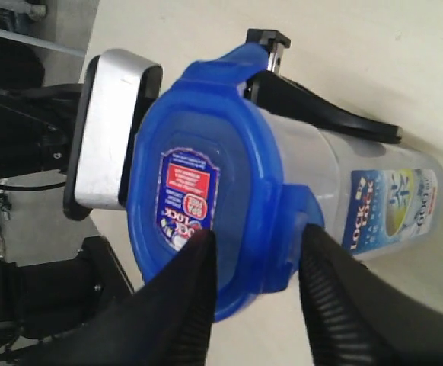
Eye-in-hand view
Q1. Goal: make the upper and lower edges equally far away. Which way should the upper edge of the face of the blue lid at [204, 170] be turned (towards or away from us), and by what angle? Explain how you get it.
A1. Normal (right, down, forward): [-0.69, 0.04, -0.72]
Result: Turn it away from us by 1°.

